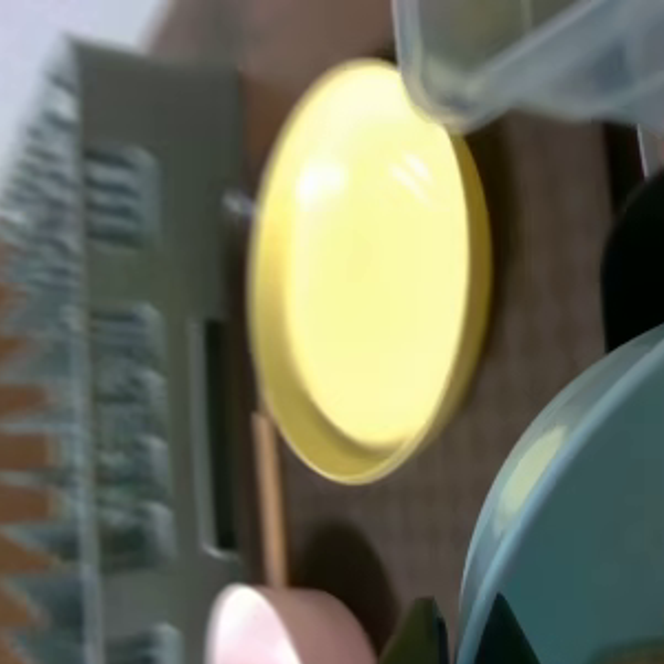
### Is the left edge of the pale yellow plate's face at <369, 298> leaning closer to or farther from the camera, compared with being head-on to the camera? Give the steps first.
Normal (right, down, forward): (-0.86, -0.01, -0.51)
Result: farther

